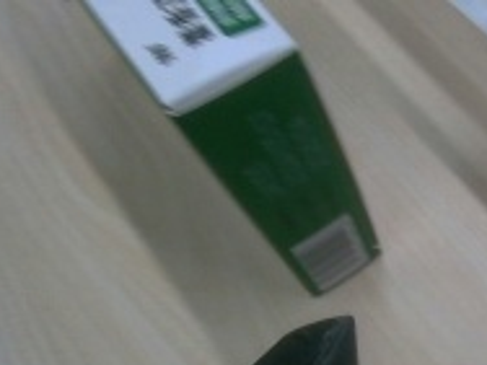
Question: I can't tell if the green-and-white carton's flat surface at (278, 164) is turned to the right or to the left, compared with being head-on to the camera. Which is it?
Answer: to the right

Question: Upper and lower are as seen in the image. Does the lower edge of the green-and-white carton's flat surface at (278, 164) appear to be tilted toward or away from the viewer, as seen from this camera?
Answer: away from the viewer

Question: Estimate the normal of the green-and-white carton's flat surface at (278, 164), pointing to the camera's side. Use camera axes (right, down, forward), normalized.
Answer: x=0.45, y=0.62, z=-0.64

